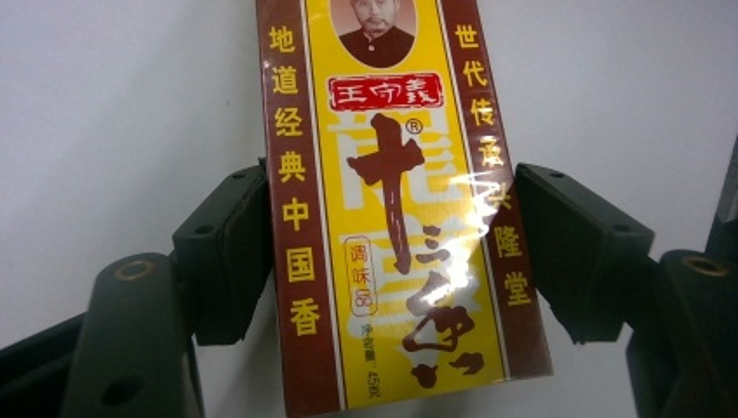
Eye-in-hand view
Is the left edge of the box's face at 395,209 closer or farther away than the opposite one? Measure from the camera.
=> closer
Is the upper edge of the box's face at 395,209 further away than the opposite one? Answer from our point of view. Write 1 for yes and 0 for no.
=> 1
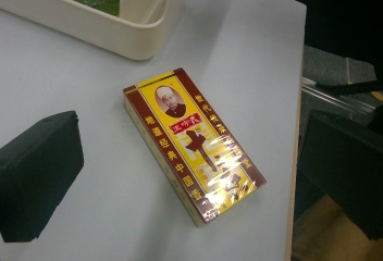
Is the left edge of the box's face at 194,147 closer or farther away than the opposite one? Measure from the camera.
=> closer
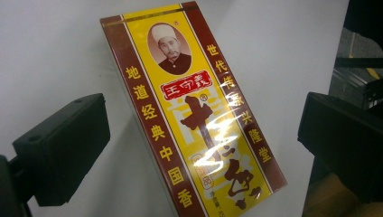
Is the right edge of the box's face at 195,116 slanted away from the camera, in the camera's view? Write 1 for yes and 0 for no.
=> 1
